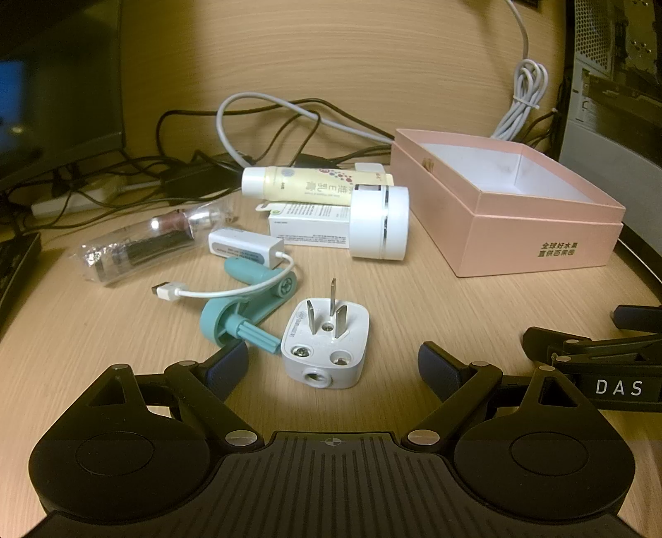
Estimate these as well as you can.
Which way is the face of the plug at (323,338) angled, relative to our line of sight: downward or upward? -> Up.
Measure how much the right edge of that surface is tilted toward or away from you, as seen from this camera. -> 1° toward.
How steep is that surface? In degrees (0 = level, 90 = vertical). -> 0°.
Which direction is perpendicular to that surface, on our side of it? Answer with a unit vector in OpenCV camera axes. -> (0.00, -0.79, -0.61)
